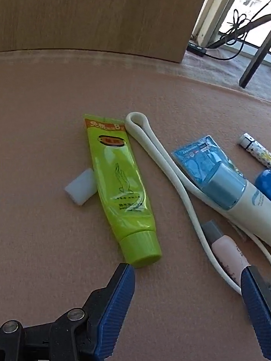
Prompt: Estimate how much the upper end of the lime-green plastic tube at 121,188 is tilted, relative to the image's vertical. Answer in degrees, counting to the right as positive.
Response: -17

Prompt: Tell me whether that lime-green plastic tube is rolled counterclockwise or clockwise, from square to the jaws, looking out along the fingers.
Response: CCW

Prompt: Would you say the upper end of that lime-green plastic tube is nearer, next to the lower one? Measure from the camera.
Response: nope

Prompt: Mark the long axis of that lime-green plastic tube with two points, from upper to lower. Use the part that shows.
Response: 100,110 and 146,265

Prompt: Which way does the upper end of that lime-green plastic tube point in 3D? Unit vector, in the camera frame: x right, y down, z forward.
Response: x=-0.27, y=-0.78, z=0.57

